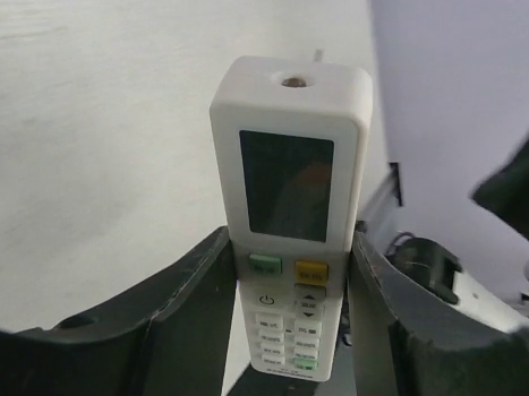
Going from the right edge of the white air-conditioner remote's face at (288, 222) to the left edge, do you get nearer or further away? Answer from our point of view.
Further away.
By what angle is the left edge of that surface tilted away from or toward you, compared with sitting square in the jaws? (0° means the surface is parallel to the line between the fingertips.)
6° away from me.
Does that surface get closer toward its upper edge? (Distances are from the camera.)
Yes.
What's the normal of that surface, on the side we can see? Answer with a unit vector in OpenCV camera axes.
(-0.18, 0.71, -0.68)
